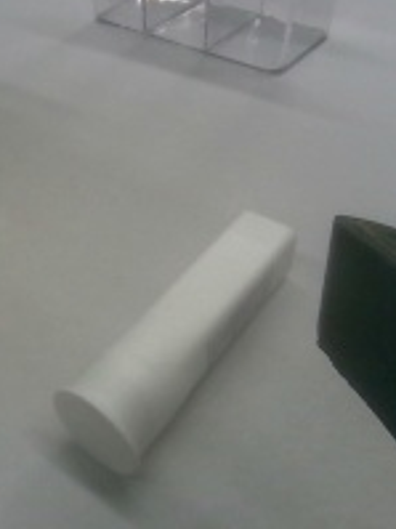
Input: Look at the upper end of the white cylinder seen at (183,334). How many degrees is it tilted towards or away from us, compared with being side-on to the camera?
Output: 35° away from us
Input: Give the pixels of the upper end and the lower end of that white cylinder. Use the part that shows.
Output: (279,219) and (84,451)
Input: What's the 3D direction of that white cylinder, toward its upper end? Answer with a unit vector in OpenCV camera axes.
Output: (0.52, -0.58, 0.62)
